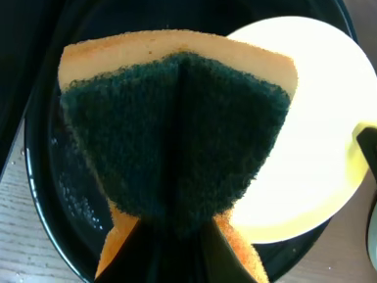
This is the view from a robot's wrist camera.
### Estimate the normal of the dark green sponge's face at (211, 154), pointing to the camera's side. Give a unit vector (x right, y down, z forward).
(0.04, 0.41, -0.91)

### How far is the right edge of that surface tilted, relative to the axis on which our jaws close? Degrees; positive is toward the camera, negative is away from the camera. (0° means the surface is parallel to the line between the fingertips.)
0

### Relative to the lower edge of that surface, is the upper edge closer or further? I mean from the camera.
closer

